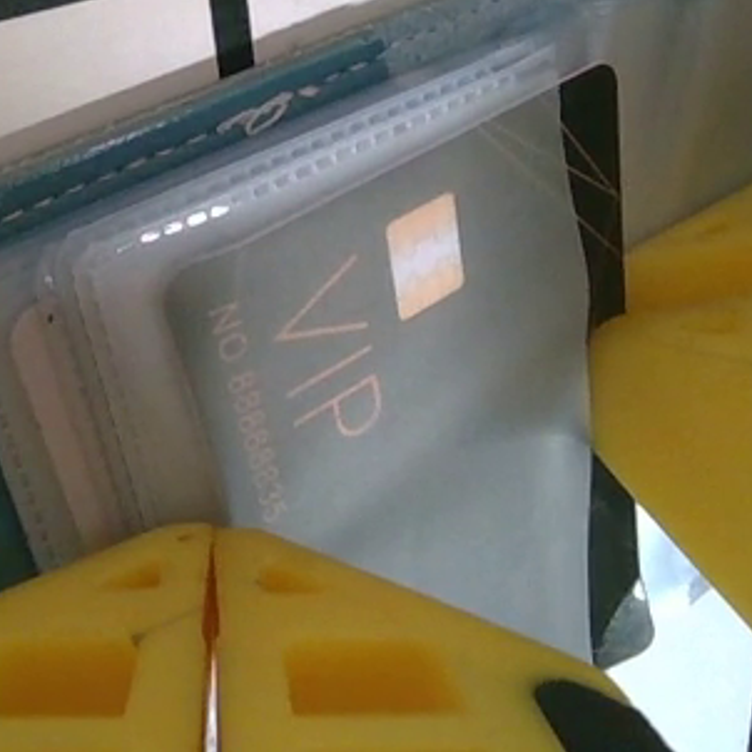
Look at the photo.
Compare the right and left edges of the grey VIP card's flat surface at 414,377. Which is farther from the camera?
right
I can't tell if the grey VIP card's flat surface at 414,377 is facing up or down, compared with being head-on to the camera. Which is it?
down
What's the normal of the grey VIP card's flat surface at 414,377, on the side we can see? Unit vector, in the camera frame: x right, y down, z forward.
x=0.62, y=0.35, z=-0.70
